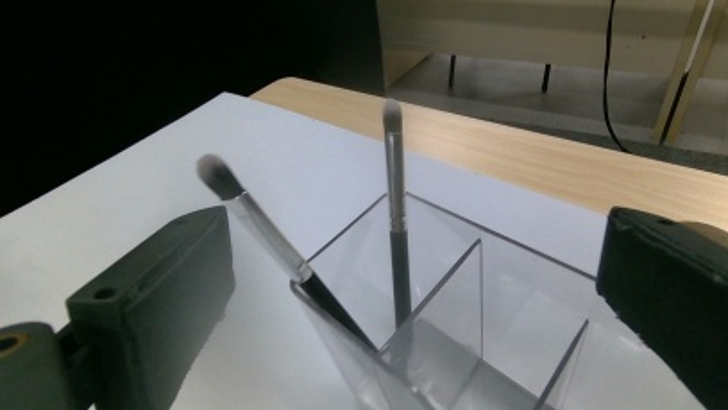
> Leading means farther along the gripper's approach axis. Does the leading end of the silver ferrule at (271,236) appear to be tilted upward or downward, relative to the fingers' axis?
down
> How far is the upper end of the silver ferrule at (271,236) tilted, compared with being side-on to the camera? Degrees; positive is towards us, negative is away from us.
33
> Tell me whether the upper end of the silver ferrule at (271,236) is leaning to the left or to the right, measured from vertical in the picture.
left
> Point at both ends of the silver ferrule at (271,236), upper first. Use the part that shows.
(235,192) and (307,279)
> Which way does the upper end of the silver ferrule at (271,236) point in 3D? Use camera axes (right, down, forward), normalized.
(-0.40, -0.70, -0.59)
